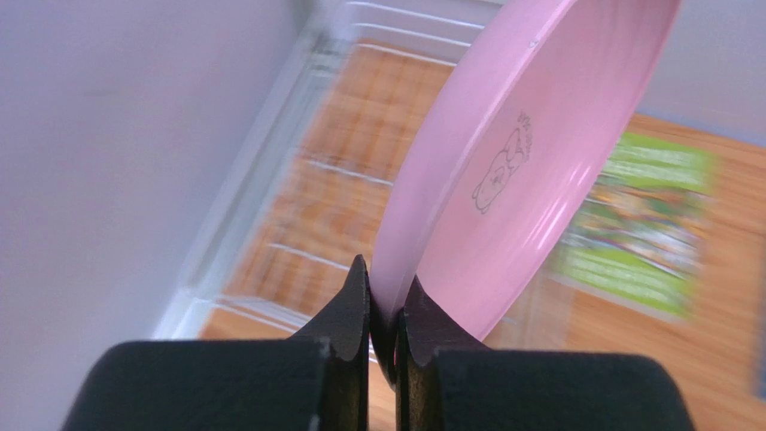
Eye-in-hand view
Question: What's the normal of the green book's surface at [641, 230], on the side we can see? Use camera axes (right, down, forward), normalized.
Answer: [-0.11, -0.36, -0.93]

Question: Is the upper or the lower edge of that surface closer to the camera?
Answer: lower

